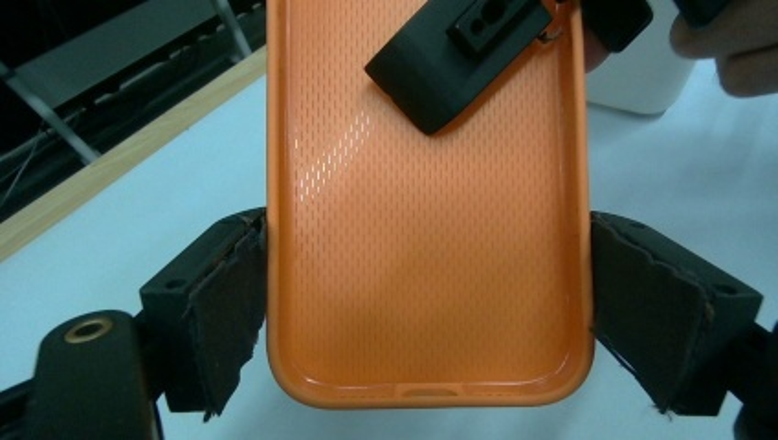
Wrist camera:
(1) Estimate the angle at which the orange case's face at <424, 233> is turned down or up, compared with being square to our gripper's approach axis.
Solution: 24° up
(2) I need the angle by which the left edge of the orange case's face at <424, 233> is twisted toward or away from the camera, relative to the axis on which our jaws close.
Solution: 1° away
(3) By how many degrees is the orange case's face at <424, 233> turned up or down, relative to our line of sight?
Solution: 4° up
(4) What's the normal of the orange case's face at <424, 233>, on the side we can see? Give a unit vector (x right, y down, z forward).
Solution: (-0.01, -0.11, -0.99)
